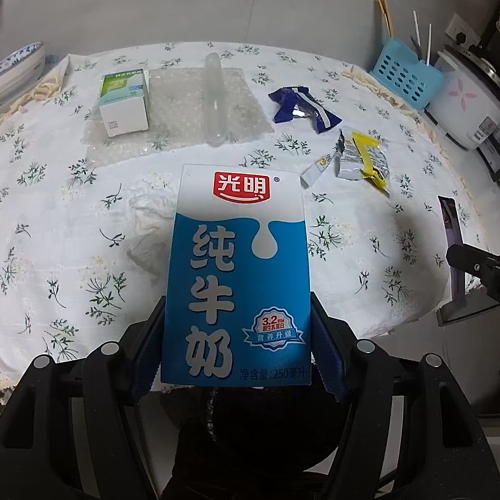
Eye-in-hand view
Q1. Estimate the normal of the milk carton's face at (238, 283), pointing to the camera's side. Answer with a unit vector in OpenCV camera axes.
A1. x=0.13, y=-0.34, z=-0.93

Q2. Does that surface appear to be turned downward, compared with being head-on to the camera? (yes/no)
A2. No.

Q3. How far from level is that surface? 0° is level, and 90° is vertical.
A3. 4°.

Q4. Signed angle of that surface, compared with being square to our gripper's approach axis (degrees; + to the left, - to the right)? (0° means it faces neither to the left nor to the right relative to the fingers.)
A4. -5

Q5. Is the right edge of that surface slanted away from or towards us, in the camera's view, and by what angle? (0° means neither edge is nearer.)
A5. 5° away from us.

